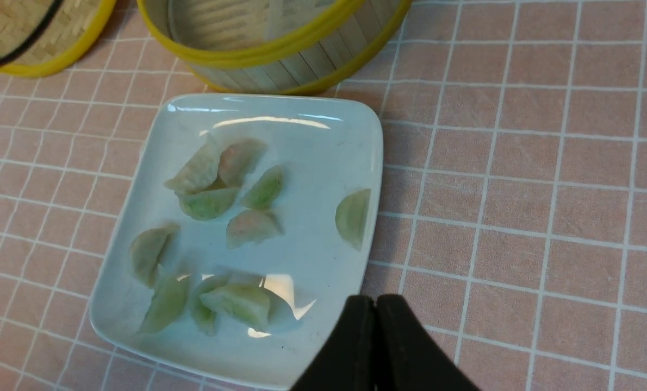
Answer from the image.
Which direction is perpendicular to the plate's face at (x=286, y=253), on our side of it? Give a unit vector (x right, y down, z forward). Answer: x=-0.36, y=-0.32, z=-0.88
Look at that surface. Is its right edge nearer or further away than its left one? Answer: nearer
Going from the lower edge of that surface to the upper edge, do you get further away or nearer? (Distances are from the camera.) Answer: further away
